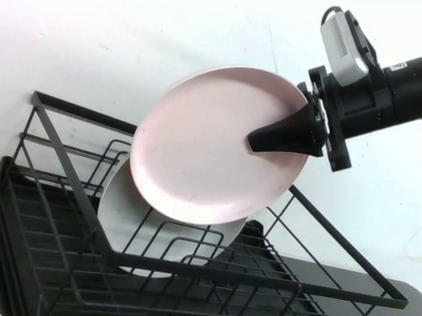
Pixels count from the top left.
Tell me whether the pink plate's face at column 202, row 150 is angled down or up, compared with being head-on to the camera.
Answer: Down.
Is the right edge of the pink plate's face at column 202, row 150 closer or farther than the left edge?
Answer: Farther.
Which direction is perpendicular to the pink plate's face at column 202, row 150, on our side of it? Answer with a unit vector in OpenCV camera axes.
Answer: x=0.32, y=0.50, z=-0.80
